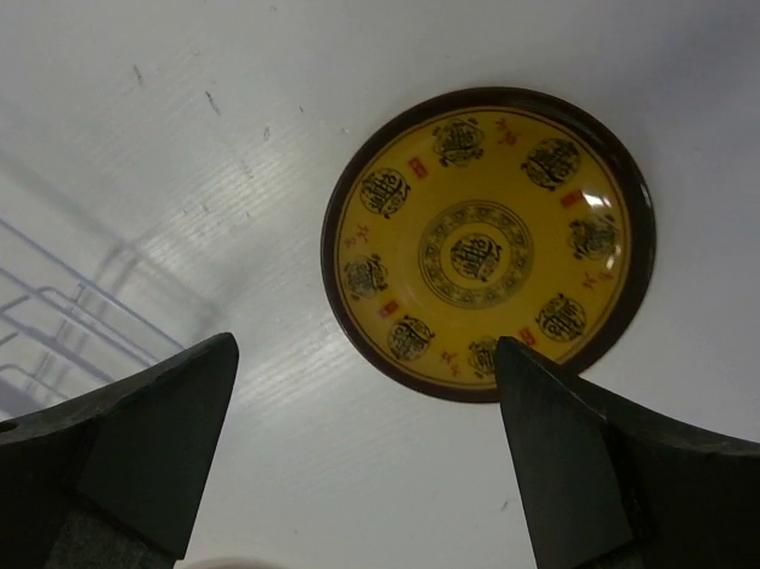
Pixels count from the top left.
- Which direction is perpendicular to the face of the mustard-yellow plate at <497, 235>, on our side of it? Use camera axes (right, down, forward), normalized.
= [-0.11, 0.35, -0.93]
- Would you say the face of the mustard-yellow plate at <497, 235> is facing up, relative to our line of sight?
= no
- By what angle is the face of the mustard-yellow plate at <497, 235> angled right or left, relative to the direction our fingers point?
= 6° left
